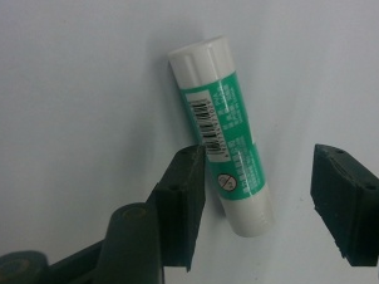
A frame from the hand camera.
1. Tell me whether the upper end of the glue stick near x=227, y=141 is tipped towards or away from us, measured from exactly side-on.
towards
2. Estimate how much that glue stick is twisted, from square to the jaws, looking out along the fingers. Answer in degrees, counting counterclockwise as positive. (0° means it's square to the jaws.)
17
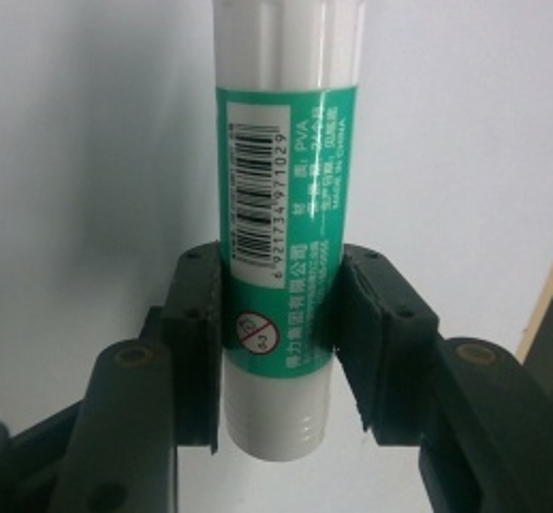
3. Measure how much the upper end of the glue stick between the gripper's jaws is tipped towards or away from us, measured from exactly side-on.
towards by 21°
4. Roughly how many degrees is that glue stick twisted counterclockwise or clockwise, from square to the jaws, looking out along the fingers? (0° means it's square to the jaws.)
CW by 1°
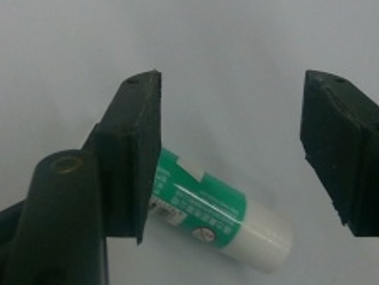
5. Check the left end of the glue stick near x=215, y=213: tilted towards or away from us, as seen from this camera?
towards
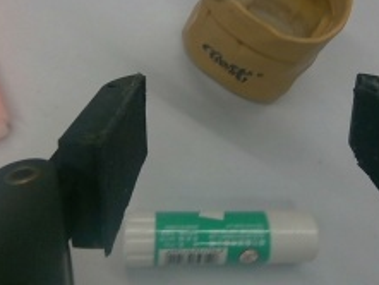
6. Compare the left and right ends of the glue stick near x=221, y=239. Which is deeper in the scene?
right
